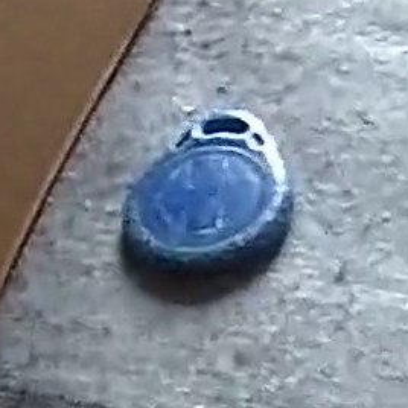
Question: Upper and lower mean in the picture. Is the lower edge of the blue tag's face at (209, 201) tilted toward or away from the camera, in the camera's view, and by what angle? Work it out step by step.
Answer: Normal (right, down, forward): x=-0.20, y=-0.61, z=-0.77
Result: Toward by 39 deg.

